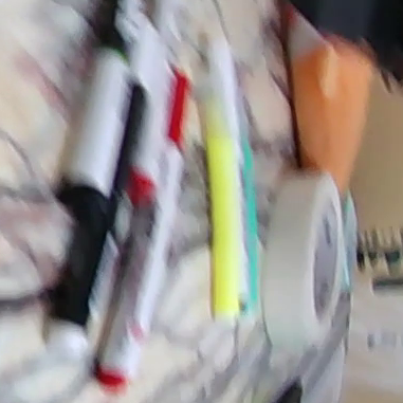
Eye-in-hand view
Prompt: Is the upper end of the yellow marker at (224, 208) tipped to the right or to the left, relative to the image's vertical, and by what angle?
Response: 3 degrees to the left

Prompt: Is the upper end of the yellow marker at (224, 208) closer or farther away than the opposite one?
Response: Closer

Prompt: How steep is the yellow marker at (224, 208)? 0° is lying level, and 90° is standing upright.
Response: 0 degrees

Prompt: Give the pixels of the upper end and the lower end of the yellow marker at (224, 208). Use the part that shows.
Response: (213, 97) and (226, 319)

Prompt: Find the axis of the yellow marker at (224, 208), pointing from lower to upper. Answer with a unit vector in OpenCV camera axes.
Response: x=-0.10, y=-0.99, z=-0.14

